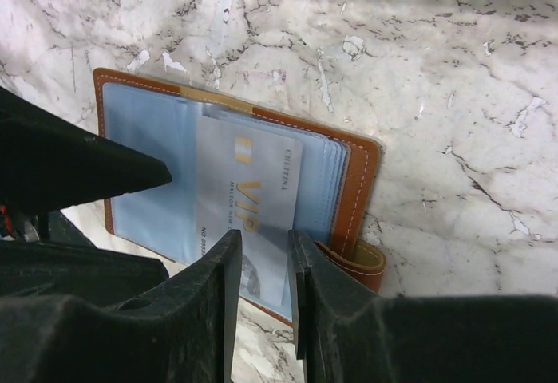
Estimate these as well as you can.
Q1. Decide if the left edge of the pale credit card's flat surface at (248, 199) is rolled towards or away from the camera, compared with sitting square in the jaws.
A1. away

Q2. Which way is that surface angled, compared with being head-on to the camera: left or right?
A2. left

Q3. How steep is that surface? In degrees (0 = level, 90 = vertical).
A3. 5°

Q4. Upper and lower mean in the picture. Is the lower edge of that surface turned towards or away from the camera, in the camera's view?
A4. away

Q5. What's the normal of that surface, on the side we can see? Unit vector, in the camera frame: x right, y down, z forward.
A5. x=-0.50, y=0.28, z=-0.82

